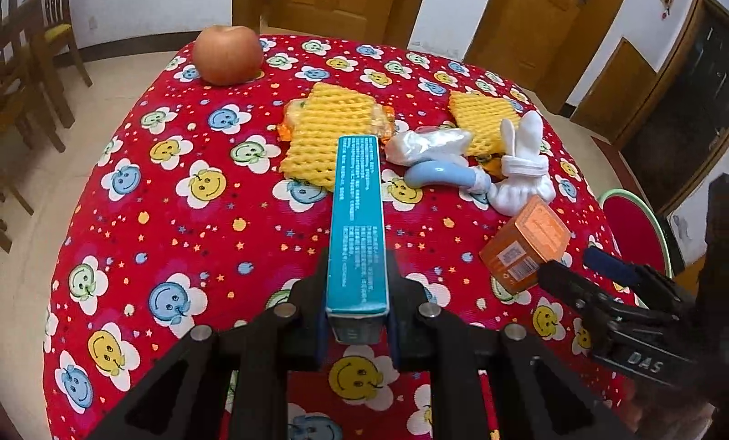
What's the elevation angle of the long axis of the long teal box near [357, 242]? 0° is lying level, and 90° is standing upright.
3 degrees.
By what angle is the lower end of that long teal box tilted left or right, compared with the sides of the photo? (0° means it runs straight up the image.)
0 degrees.
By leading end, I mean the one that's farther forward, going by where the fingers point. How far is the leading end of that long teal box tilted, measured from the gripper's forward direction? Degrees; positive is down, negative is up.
-33
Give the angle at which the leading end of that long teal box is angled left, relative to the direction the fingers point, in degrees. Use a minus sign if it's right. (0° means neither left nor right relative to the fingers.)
1
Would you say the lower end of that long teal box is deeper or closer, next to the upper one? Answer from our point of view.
Closer.
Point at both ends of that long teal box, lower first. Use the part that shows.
[358, 350] and [357, 134]
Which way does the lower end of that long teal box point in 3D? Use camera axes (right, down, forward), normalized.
[0.02, 0.82, -0.57]
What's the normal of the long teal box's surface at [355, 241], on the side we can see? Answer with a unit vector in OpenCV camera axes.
[-0.01, -0.59, -0.81]
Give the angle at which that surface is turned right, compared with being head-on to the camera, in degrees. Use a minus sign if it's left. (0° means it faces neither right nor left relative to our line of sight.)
-2
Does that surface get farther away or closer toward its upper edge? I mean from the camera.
Farther away.
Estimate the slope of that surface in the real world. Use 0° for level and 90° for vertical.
13 degrees.
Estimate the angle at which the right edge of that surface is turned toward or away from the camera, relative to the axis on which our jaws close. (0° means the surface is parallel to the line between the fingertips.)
2 degrees toward.
